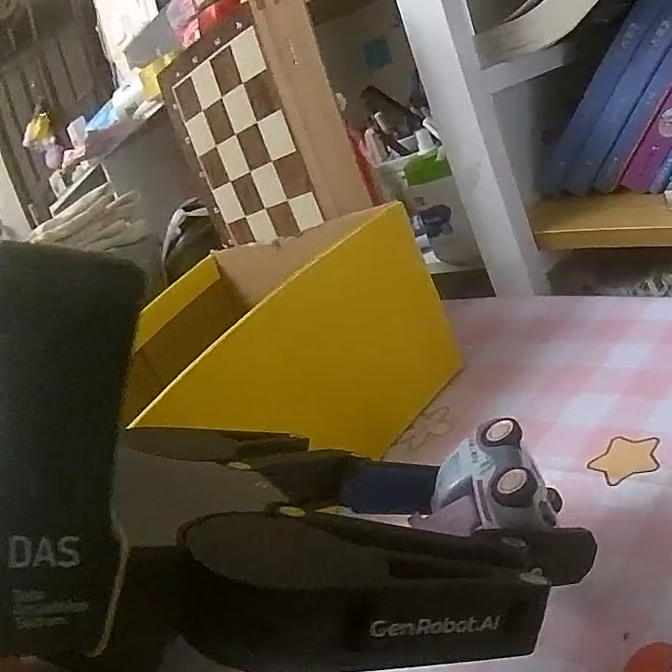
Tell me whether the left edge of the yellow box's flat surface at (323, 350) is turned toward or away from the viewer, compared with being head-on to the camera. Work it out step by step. Normal (right, down, forward): [0.61, -0.02, -0.79]
Result: toward the viewer
